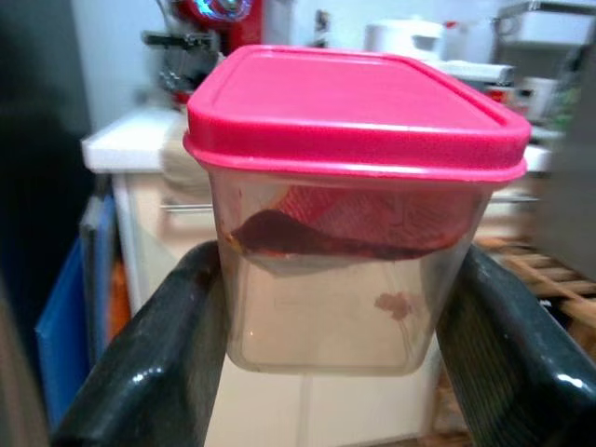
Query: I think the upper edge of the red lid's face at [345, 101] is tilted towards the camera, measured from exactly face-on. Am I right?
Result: no
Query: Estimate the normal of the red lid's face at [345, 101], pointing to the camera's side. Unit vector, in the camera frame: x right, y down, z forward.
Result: [0.06, -0.85, -0.52]
